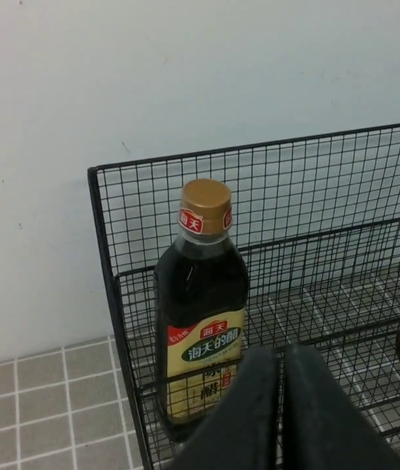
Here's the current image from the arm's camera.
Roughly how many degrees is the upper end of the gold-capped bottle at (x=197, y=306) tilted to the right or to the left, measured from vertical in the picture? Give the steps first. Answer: Ends: upper (x=209, y=179); lower (x=185, y=441)
Result: 5 degrees right
